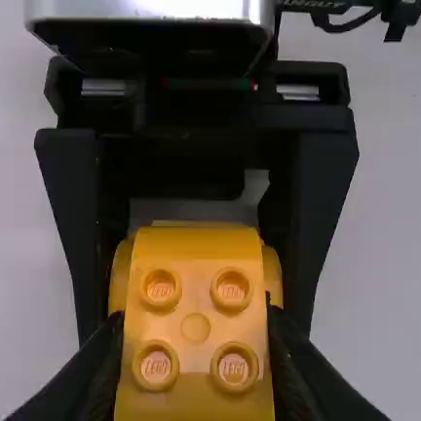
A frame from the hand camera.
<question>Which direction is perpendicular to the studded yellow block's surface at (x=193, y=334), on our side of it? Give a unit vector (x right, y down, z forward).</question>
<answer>(0.05, -0.43, -0.90)</answer>
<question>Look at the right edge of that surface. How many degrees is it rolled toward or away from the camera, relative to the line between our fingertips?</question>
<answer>Away by 1 degree</answer>
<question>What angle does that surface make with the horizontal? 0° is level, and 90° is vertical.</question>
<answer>9 degrees</answer>
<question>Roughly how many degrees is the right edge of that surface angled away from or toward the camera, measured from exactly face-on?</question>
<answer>Away by 1 degree</answer>
